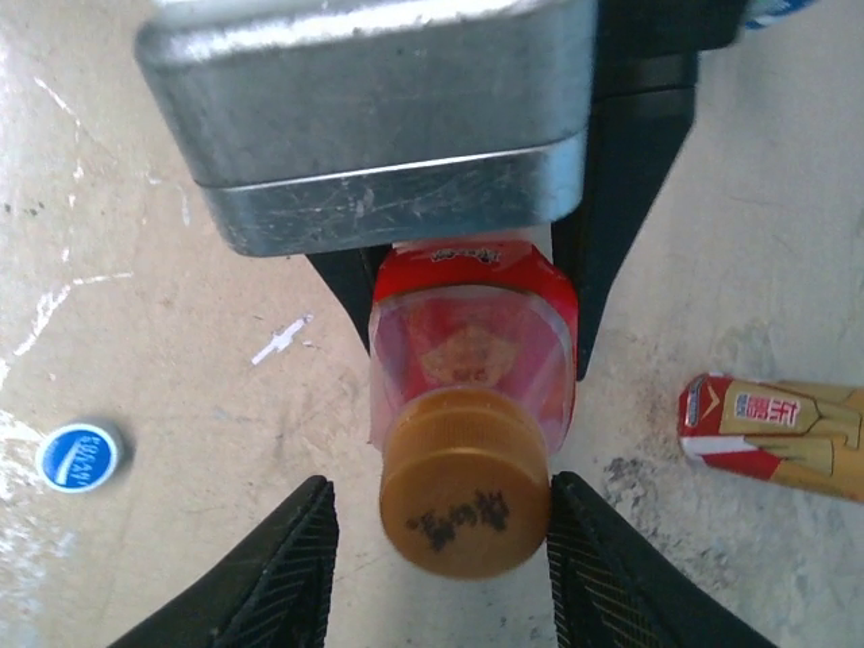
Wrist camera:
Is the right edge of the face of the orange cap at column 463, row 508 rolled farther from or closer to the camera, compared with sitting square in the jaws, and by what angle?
1° closer
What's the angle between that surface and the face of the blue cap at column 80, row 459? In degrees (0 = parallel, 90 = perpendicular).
33°
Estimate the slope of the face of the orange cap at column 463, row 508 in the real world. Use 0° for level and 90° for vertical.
31°
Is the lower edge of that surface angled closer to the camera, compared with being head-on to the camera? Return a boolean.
false
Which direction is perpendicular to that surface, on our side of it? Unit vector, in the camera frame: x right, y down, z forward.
(-0.04, 0.29, -0.95)
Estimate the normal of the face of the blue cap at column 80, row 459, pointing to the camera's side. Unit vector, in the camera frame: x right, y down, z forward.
(0.43, -0.02, -0.90)
